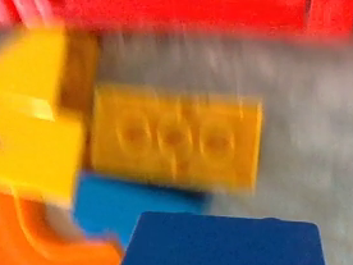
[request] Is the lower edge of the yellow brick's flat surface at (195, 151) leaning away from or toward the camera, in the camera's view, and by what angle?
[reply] 3 degrees away
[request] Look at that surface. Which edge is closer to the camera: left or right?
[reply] right
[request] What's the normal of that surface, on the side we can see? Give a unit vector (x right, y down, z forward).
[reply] (-0.23, 0.01, -0.97)
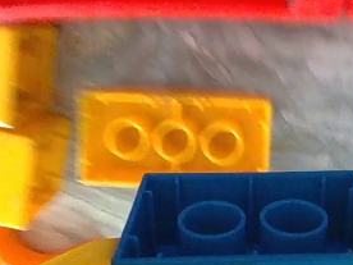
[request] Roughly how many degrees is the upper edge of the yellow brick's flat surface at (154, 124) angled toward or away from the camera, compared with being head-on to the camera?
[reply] 13 degrees toward
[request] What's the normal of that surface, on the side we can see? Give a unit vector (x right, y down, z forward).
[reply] (-0.15, 0.24, -0.96)
